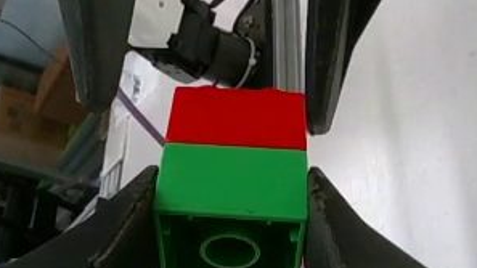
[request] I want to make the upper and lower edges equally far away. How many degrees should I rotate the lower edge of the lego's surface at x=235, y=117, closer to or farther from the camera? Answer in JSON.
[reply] {"turn": "farther", "degrees": 45}
